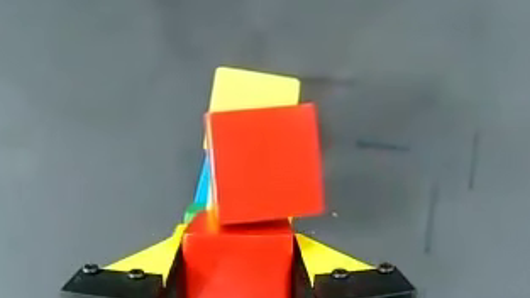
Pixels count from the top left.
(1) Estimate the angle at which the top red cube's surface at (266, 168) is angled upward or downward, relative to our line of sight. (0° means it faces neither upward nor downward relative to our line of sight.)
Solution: 5 degrees down.
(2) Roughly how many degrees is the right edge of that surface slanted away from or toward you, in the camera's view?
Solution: 4 degrees away.
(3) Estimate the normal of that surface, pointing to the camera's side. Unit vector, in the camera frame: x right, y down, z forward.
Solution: (0.07, 0.04, -1.00)
